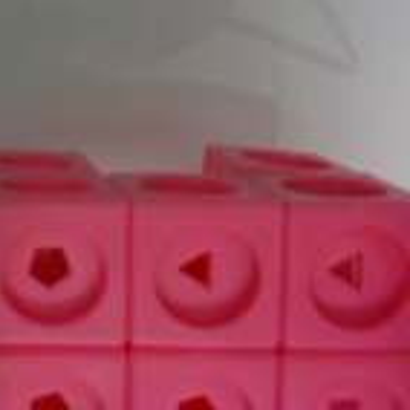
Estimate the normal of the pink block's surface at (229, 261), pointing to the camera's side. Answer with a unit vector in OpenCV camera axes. (0.31, 0.22, -0.92)
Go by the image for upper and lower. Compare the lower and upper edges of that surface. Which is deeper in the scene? The lower edge.
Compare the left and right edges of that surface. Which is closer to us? The left edge.
